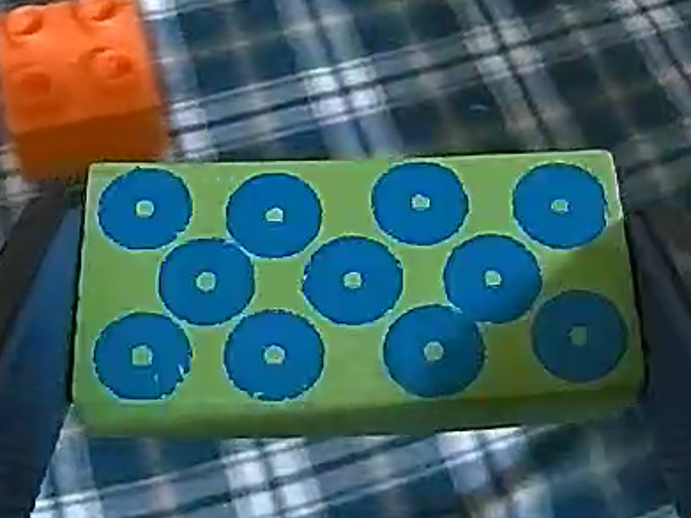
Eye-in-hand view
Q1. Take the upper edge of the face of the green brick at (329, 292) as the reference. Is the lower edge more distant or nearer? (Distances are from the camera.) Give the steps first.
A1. Normal (right, down, forward): [0.02, -0.35, -0.94]
Result: nearer

